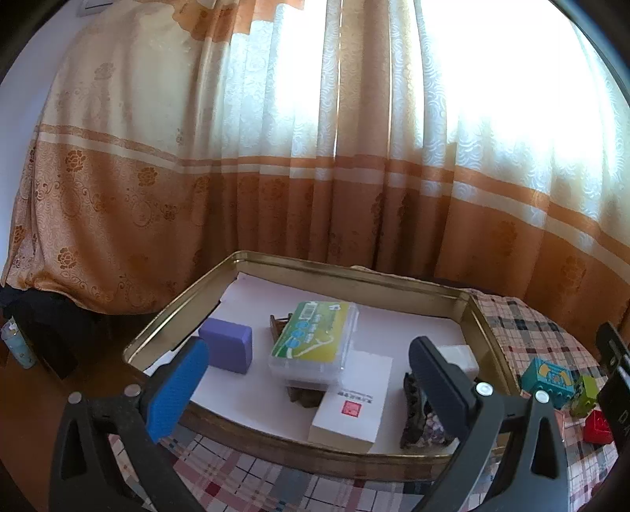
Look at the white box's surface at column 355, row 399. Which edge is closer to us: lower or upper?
The lower edge
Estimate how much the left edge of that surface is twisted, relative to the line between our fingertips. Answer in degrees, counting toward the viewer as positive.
3
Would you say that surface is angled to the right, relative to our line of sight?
Yes
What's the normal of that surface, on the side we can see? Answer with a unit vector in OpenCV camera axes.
(0.08, -0.91, -0.41)
